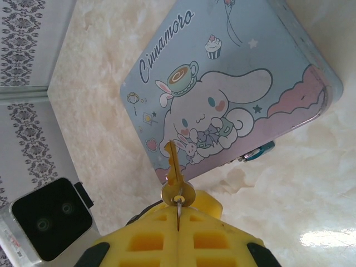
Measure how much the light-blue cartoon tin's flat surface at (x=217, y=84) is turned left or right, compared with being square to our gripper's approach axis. 44° left.
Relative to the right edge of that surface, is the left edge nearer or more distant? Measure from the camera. More distant.
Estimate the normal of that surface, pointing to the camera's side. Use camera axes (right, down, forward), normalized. (-0.69, 0.21, -0.70)
